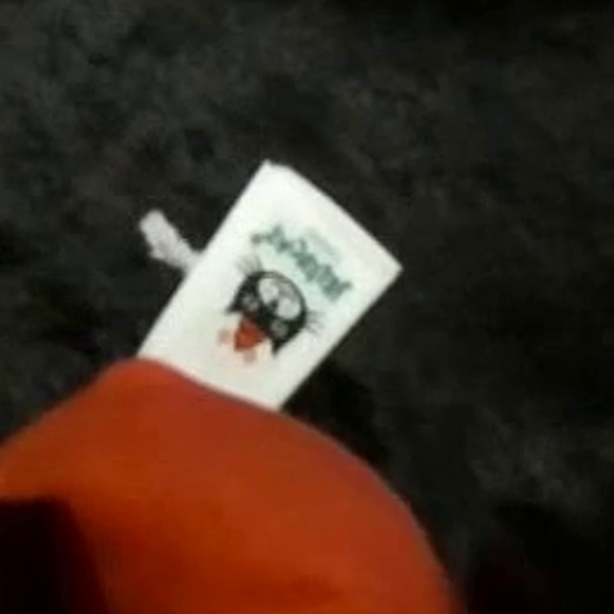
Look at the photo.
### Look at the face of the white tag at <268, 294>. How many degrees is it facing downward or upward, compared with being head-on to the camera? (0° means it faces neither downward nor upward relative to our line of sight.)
10° downward.

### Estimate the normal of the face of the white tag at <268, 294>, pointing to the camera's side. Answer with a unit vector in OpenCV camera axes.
x=0.10, y=0.19, z=-0.98

